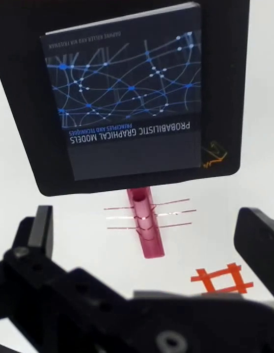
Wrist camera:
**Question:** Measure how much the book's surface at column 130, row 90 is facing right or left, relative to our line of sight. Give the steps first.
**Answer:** Normal (right, down, forward): (0.04, 0.55, -0.83)
Result: Right by 2 degrees.

